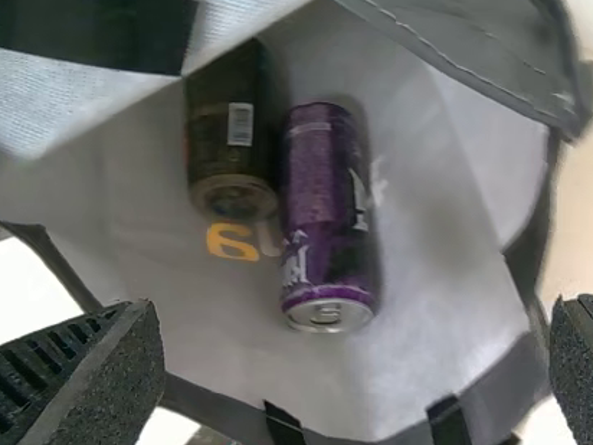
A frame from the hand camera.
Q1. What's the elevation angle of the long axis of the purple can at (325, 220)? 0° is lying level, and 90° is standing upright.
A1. 0°

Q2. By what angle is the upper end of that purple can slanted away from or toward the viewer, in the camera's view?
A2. 29° away from the viewer

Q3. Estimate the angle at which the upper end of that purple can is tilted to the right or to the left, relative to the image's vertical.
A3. 3° to the left

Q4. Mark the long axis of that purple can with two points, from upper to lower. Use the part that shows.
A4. (319, 102) and (330, 333)

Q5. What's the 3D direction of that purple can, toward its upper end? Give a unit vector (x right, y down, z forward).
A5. x=-0.02, y=-0.88, z=0.47

